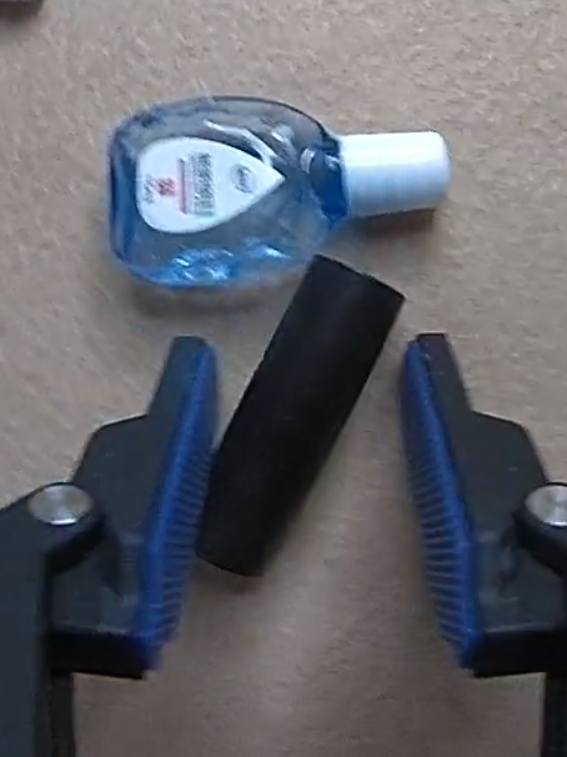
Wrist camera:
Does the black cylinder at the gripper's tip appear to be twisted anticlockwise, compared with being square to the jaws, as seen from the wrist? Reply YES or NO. NO
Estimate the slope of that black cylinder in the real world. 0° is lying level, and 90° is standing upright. 4°.
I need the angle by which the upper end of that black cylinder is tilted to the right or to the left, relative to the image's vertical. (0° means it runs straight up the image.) 24° to the right.
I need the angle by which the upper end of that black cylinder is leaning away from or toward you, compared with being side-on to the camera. 11° toward me.
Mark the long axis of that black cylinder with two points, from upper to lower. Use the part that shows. (354, 269) and (219, 567)
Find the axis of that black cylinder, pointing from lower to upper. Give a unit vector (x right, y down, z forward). x=0.40, y=-0.91, z=-0.13
